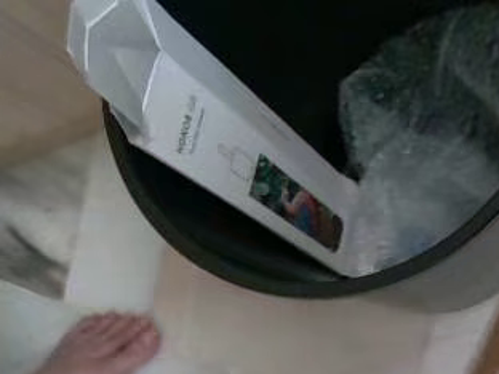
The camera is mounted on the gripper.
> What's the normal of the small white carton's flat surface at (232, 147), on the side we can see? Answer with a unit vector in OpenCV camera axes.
[0.78, -0.06, -0.63]
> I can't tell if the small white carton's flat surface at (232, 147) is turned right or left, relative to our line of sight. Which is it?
right
